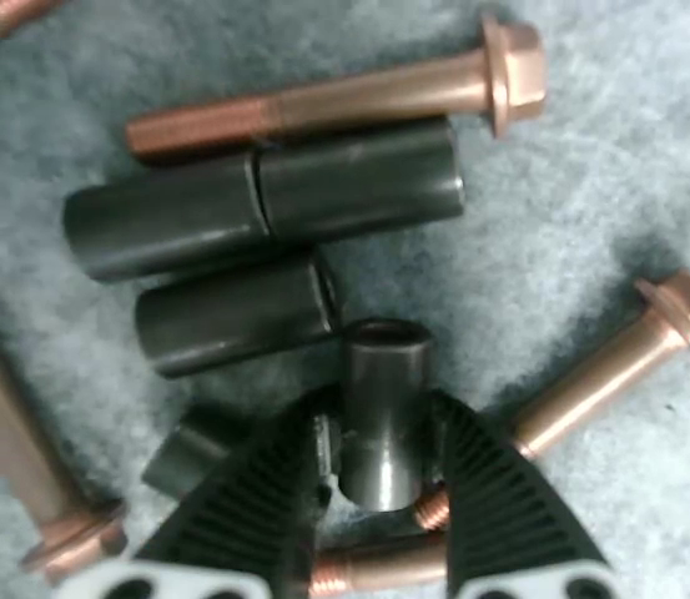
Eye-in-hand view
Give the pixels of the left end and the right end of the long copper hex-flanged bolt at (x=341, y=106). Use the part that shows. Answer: (x=126, y=139) and (x=546, y=74)
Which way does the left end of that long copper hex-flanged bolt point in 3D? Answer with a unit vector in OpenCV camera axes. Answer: x=-0.96, y=0.11, z=0.25
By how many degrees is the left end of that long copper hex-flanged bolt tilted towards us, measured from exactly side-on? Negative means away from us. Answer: -13
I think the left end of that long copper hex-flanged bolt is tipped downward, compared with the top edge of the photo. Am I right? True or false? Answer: true
